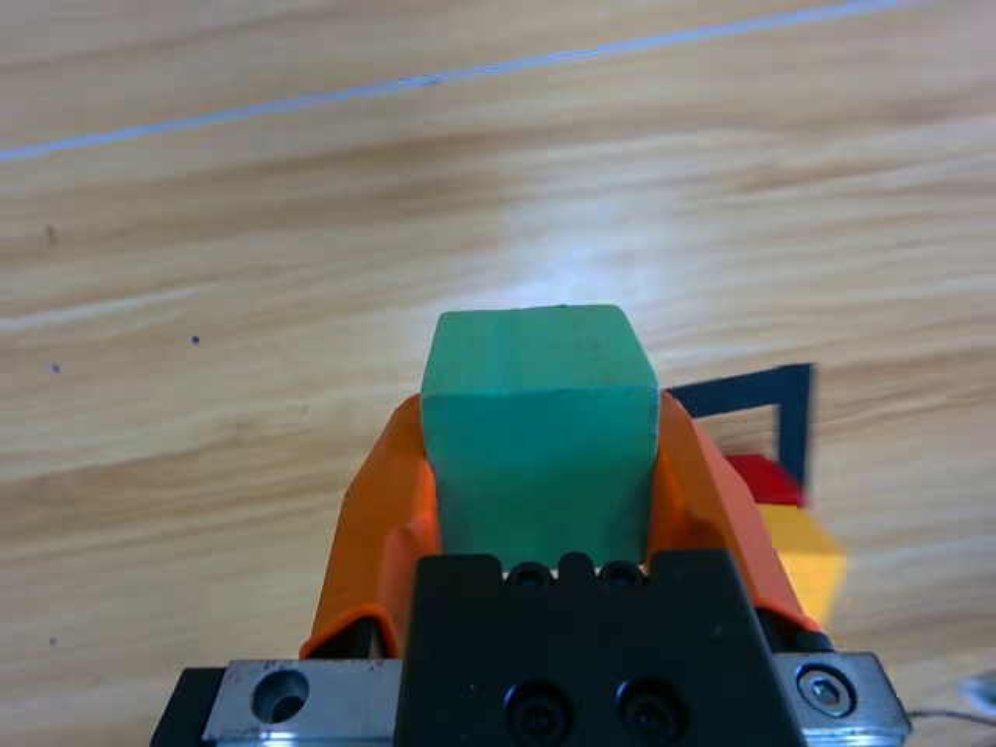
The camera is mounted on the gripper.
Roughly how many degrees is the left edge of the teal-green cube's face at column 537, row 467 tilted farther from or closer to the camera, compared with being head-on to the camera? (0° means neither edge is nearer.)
closer by 4 degrees
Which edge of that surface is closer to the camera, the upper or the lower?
upper
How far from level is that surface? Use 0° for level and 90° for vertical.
5 degrees
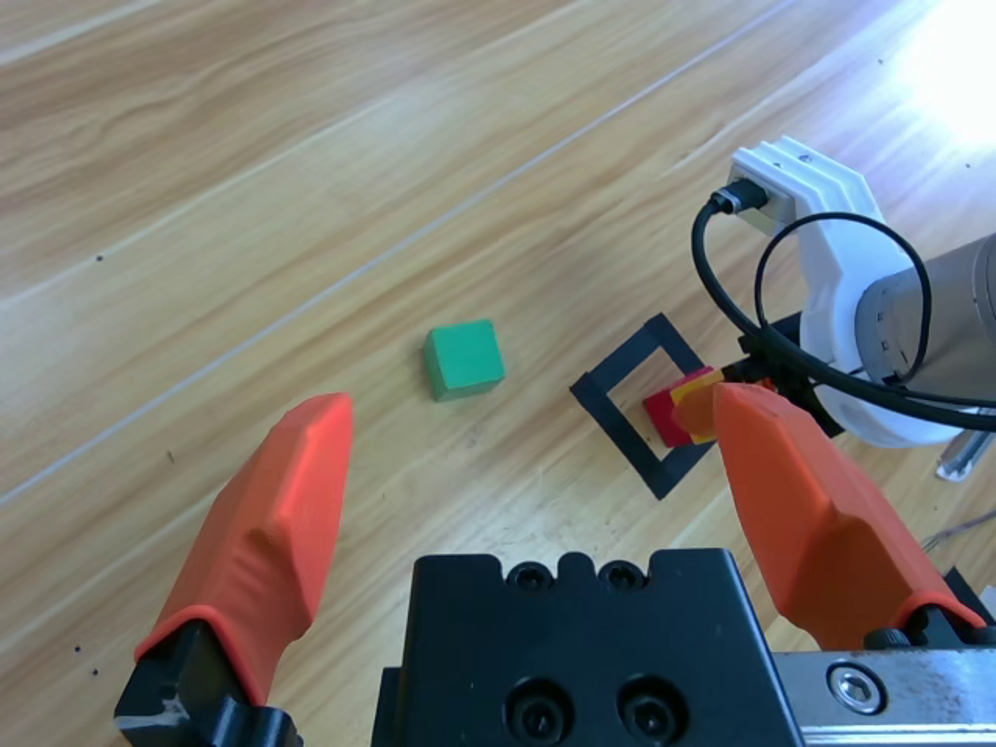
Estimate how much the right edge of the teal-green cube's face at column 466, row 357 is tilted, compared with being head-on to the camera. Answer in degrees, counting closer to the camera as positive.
-11
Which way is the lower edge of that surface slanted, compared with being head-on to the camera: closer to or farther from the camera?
closer
